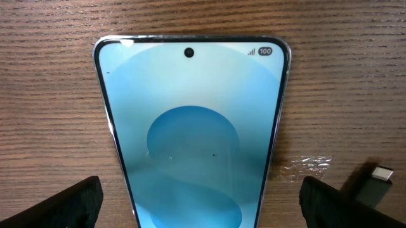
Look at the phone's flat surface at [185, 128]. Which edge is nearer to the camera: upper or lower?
Upper
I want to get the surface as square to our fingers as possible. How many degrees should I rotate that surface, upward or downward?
Turn it 2 degrees up
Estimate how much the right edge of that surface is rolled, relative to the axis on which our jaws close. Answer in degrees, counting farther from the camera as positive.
-1
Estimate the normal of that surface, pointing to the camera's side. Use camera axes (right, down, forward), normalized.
(-0.03, 0.47, -0.88)
